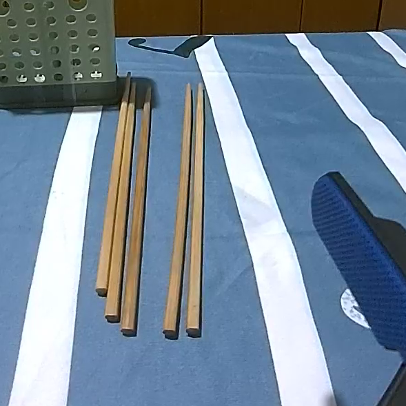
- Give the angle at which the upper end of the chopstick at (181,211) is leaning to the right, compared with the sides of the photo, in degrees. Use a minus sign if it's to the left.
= 4
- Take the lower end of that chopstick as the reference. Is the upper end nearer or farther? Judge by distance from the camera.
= farther
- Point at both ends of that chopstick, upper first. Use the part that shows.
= (189,83) and (170,338)
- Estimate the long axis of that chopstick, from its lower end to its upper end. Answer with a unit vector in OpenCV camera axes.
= [0.01, -0.71, 0.70]
